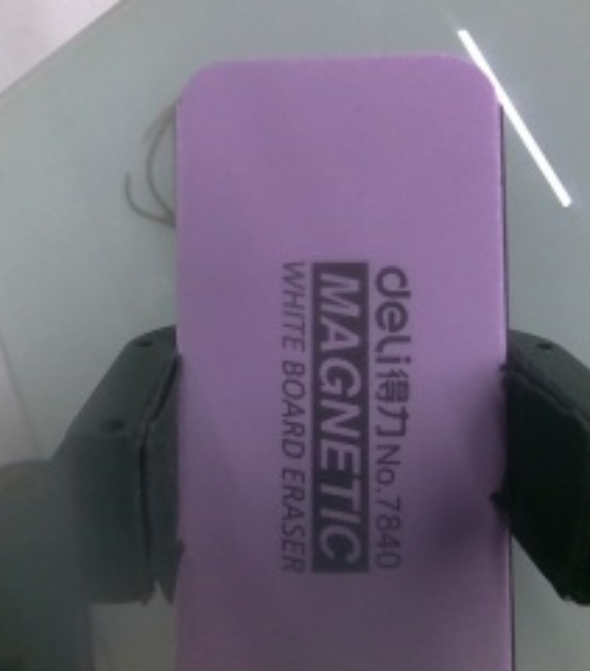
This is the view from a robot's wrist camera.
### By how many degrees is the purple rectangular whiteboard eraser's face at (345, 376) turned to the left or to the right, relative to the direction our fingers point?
4° left

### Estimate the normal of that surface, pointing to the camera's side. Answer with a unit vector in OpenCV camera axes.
[-0.03, -0.05, -1.00]

